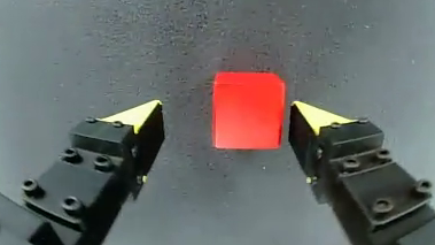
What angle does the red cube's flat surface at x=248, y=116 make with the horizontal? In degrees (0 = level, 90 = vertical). 1°
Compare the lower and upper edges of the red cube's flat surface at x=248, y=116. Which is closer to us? Upper
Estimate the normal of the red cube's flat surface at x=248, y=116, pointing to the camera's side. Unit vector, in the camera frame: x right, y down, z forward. [-0.07, 0.31, -0.95]
